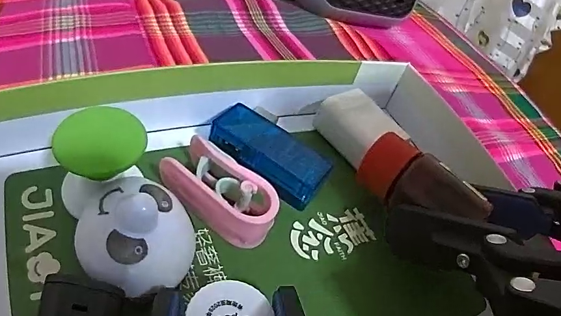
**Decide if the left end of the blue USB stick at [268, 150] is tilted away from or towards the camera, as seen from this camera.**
Away.

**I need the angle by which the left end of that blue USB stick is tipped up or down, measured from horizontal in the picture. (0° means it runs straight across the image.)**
Up by 37°.

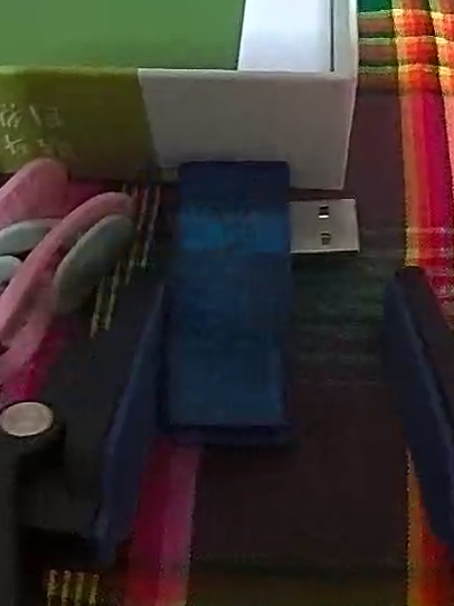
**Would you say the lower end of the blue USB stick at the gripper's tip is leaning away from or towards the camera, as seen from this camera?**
Towards.

